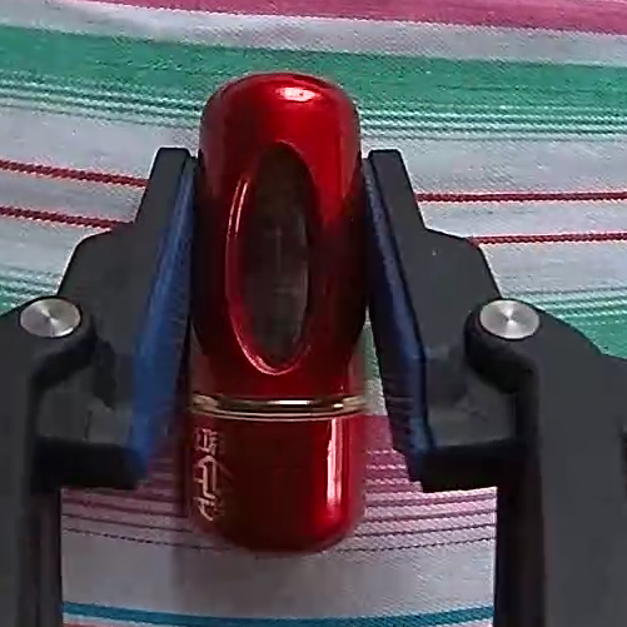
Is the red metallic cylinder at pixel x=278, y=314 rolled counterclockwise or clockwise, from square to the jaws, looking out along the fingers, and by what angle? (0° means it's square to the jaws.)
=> CCW by 1 deg
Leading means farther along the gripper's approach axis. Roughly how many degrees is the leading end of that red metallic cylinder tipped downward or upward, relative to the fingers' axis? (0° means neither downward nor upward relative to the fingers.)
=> Up by 58 deg
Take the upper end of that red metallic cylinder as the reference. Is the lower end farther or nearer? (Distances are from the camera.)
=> Farther
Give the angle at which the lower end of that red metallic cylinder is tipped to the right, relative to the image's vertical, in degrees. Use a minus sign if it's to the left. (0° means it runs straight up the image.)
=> 0
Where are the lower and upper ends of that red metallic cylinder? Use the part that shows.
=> x=280, y=551 and x=277, y=73
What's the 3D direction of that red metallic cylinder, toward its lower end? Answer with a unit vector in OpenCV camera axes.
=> x=0.01, y=0.99, z=0.14
